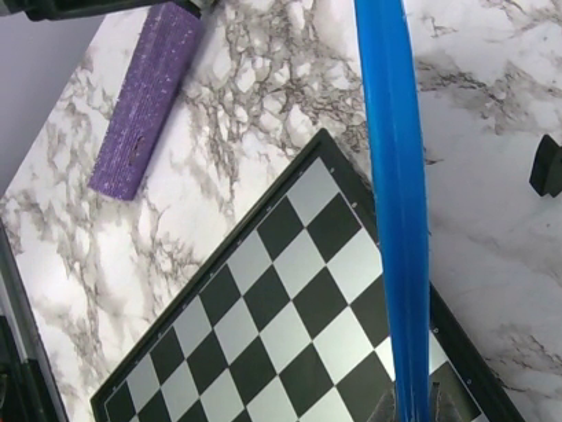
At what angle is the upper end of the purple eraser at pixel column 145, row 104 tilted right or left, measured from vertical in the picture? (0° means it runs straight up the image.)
right by 21 degrees
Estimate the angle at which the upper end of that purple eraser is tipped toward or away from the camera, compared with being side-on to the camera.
0 degrees
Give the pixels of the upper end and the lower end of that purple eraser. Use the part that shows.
column 182, row 7 and column 110, row 196
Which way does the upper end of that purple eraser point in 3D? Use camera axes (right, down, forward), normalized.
x=0.40, y=-0.91, z=-0.07
